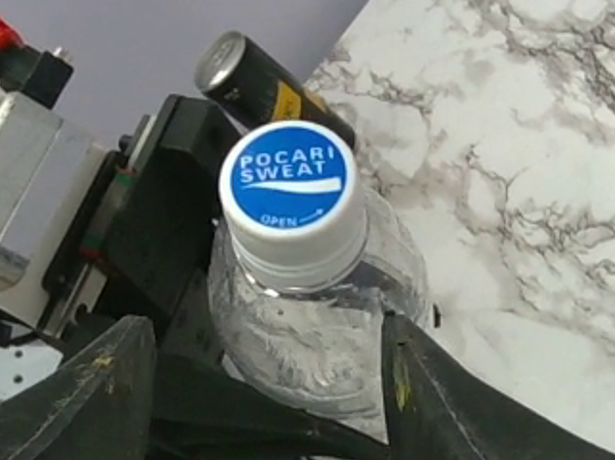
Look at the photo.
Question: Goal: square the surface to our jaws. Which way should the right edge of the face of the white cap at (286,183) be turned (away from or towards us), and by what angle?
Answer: Turn it 6° away from us

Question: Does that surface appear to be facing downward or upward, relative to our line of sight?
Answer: Up

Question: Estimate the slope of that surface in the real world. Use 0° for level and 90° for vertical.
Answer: 37°

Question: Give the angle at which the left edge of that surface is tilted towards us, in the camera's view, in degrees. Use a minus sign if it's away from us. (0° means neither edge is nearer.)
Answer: -8

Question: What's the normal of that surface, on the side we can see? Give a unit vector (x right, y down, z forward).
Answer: x=-0.10, y=-0.39, z=-0.92

